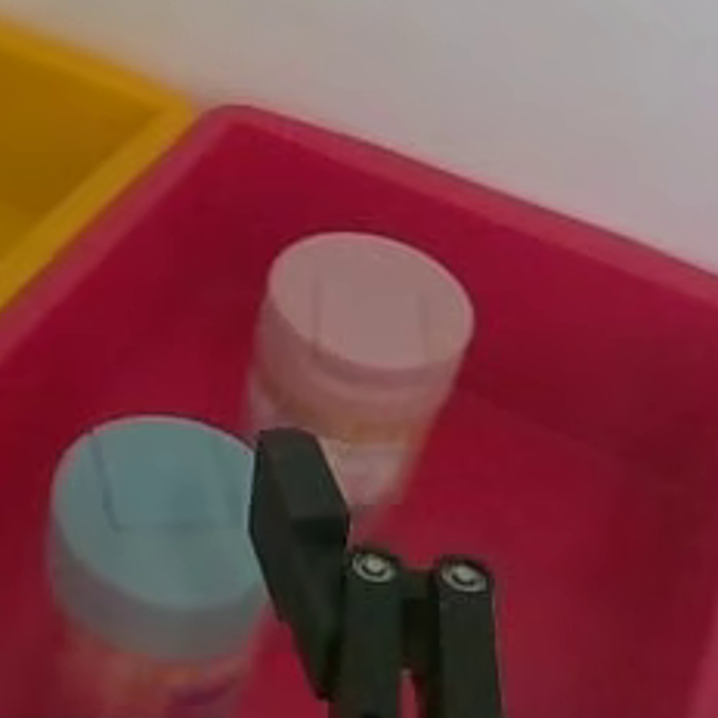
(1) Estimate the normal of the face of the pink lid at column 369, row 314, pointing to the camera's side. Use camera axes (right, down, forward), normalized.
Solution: (0.20, -0.67, -0.71)
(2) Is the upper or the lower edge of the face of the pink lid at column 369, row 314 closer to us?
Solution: Lower.
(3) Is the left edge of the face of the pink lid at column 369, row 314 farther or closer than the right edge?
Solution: Closer.
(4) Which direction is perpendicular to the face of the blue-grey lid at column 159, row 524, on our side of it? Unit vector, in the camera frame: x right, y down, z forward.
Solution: (0.23, -0.68, -0.70)
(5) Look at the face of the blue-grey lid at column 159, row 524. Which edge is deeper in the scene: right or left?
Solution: Right.
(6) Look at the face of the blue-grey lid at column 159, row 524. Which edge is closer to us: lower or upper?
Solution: Lower.
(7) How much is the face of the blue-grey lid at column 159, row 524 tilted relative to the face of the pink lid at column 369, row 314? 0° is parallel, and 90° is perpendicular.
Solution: 2°.
